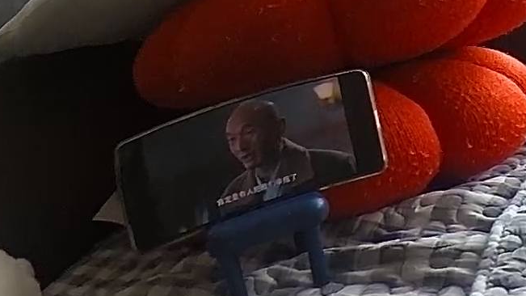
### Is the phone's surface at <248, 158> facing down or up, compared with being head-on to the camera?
Up

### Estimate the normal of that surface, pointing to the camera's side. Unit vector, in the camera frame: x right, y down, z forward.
(0.03, -0.28, -0.96)

